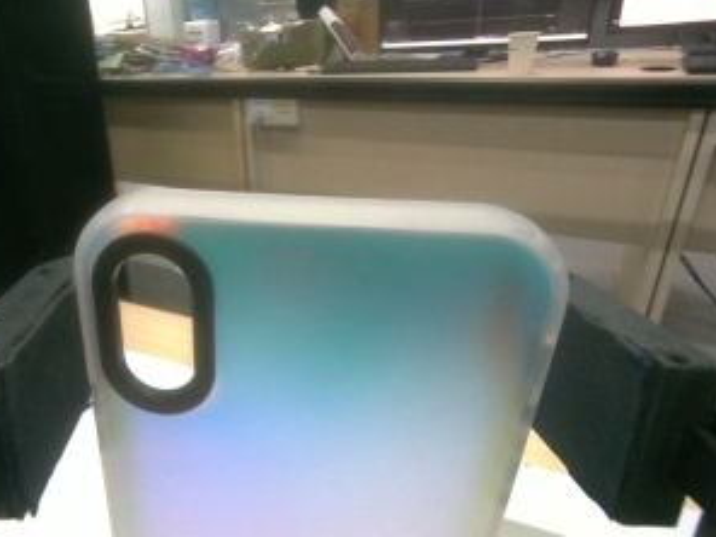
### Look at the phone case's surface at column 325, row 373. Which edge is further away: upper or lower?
The lower edge

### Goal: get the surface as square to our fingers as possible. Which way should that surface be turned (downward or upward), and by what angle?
Turn it 3 degrees upward

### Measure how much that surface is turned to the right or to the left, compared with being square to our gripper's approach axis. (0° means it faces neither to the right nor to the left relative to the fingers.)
4 degrees to the left

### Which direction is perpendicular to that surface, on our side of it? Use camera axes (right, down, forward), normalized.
[0.12, 0.39, -0.91]

